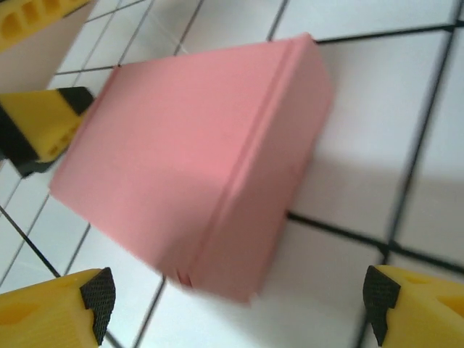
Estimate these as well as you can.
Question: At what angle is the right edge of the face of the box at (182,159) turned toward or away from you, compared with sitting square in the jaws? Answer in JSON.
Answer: {"direction": "toward", "degrees": 32}

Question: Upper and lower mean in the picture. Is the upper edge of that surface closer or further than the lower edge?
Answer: Further

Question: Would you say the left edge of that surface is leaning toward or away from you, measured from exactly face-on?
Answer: Away

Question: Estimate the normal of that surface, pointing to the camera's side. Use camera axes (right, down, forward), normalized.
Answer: [-0.55, -0.39, -0.74]

